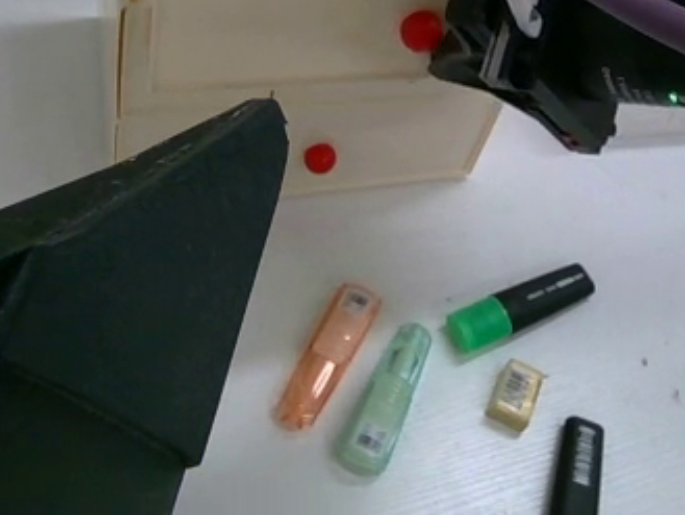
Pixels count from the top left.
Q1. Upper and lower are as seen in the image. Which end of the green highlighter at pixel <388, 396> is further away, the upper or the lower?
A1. Upper.

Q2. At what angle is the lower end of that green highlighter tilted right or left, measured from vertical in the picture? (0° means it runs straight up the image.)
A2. 25 degrees left.

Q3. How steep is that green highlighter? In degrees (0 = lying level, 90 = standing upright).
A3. 3 degrees.

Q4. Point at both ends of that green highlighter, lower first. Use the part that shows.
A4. <353, 472> and <421, 326>

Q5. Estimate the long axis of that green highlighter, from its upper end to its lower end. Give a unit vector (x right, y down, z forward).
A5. x=-0.41, y=0.69, z=-0.59

